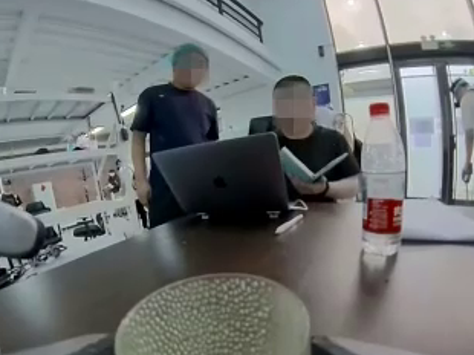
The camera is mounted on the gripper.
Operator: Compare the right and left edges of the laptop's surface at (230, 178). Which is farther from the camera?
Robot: The left edge.
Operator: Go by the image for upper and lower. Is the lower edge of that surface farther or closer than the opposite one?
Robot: Farther.
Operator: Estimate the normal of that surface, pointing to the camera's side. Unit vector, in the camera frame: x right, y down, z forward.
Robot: x=-0.24, y=0.61, z=-0.75
